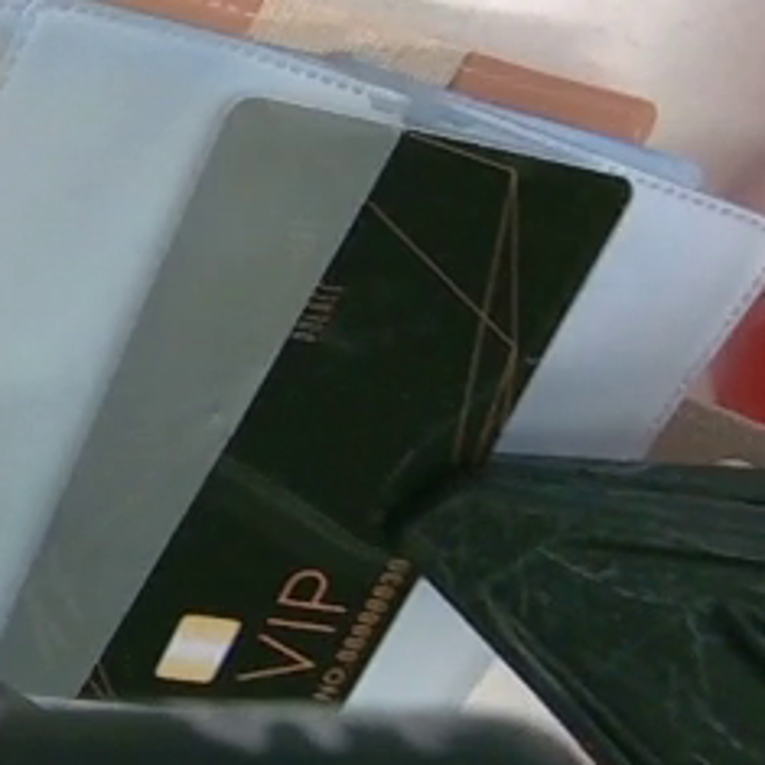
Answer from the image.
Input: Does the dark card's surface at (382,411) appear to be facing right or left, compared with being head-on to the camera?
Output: Right
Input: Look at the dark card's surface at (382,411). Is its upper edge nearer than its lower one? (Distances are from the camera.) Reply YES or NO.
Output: YES
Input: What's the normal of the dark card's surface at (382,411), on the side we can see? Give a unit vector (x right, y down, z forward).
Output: x=0.52, y=0.53, z=-0.67
